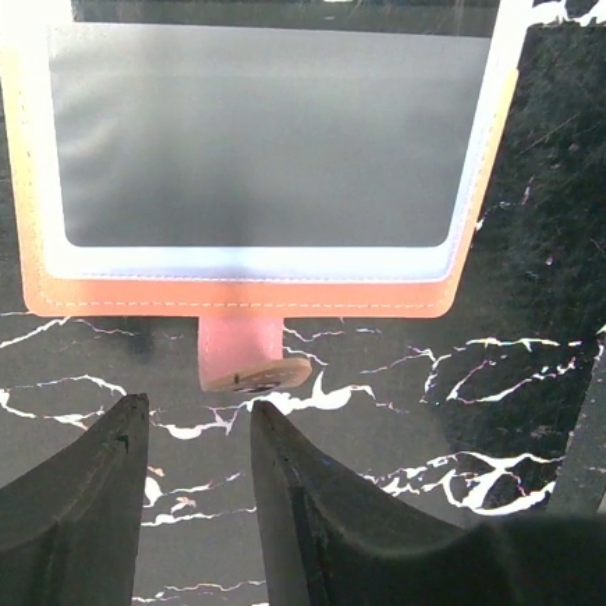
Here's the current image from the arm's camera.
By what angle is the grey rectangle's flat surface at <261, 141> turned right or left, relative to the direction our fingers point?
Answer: 2° right
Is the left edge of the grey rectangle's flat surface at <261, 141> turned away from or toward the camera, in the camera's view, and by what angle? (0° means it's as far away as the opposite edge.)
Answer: 7° toward the camera
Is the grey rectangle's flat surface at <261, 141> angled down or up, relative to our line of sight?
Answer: down
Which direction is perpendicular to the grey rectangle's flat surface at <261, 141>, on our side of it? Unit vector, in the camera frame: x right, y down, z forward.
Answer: (0.17, 0.51, -0.84)
